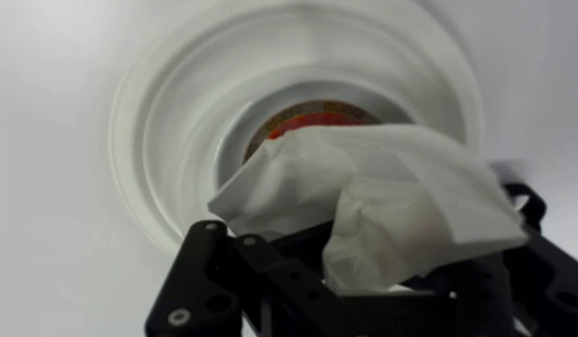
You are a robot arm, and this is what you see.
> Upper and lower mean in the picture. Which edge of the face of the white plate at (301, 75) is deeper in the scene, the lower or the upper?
The lower edge
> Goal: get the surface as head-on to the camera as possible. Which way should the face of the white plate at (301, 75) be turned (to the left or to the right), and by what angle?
Turn it to the left by 4 deg
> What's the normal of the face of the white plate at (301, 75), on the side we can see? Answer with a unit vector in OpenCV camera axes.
(0.03, 0.50, -0.87)
